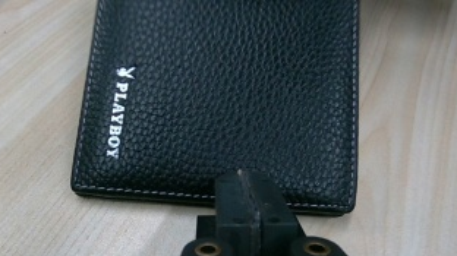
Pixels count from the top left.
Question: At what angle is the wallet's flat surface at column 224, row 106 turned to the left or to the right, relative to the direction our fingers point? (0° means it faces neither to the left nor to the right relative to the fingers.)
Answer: 2° right

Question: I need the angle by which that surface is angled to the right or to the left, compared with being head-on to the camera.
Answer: 3° right

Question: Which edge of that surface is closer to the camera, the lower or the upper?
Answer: lower

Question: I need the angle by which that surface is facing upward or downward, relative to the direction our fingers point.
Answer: 28° up

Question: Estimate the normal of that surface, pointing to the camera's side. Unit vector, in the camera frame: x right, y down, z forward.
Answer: [0.06, -0.32, -0.94]

